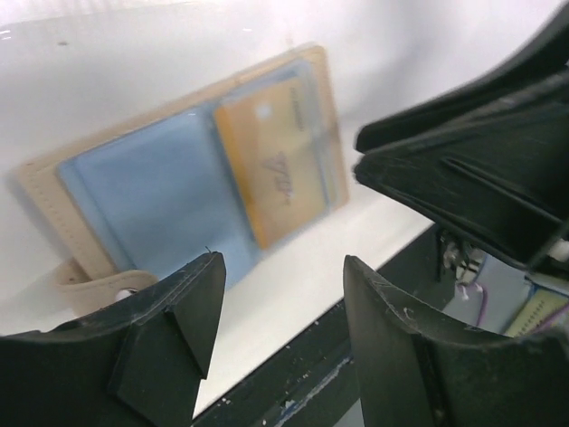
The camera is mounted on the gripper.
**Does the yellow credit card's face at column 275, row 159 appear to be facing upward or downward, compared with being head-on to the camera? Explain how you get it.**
Normal (right, down, forward): [0.65, 0.24, -0.72]
Result: downward

